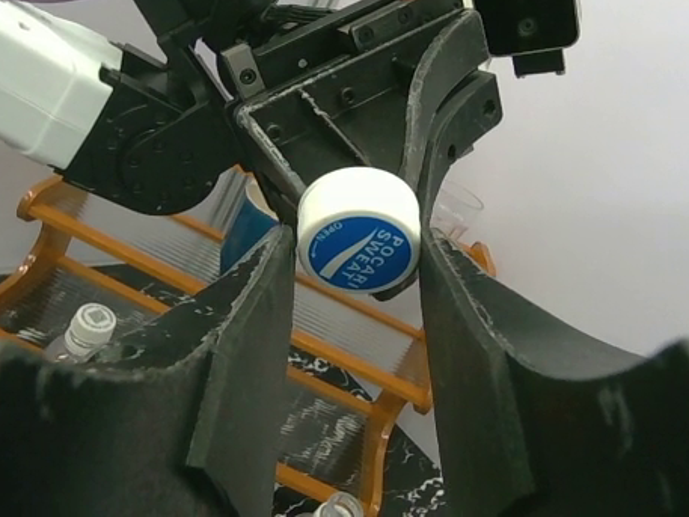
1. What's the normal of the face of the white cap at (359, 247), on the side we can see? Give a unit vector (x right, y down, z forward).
x=-0.01, y=0.68, z=-0.73
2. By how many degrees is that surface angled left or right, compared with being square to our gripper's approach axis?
0°
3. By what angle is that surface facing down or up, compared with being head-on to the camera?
Down by 42°
